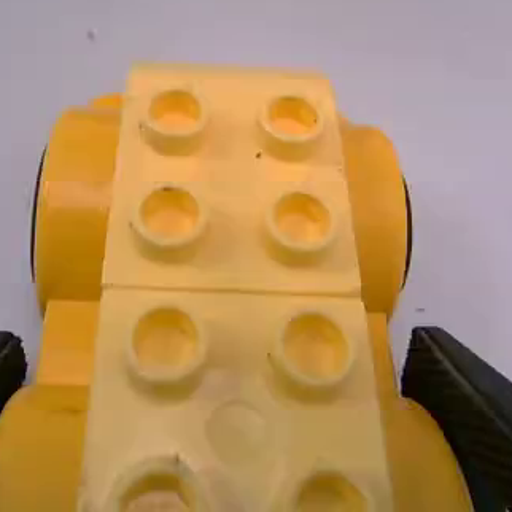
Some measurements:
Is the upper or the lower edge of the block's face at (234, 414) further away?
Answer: upper
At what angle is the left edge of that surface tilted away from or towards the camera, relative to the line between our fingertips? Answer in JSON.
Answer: {"direction": "towards", "degrees": 6}
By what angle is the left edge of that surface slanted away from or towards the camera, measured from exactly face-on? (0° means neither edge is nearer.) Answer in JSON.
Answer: {"direction": "towards", "degrees": 7}
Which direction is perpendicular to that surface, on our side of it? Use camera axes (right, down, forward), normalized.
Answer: [0.14, -0.45, -0.88]
